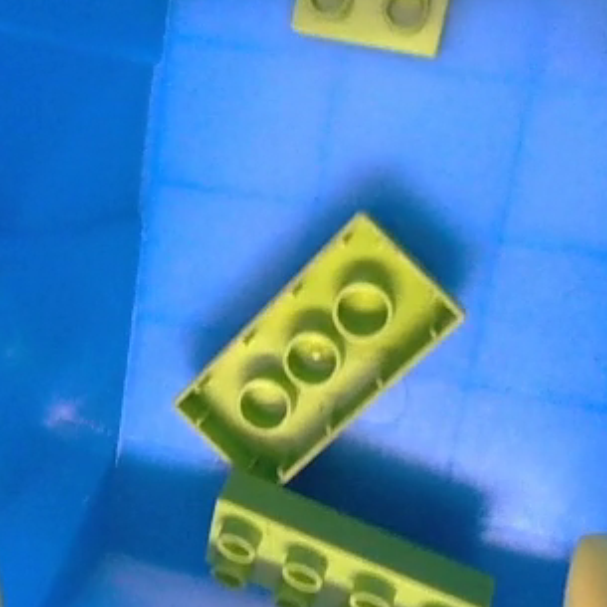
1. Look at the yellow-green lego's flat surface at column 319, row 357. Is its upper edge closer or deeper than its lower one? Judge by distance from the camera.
Closer.
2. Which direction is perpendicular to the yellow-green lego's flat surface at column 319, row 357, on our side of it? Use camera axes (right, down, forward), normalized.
x=-0.19, y=0.25, z=-0.95
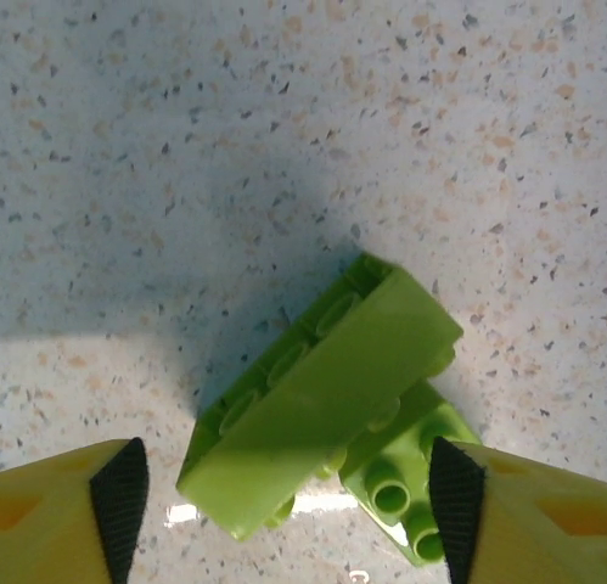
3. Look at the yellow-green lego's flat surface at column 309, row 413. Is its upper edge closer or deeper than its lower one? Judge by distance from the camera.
Closer.
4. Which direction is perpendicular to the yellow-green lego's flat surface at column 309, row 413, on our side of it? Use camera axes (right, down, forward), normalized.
x=0.06, y=0.16, z=-0.99
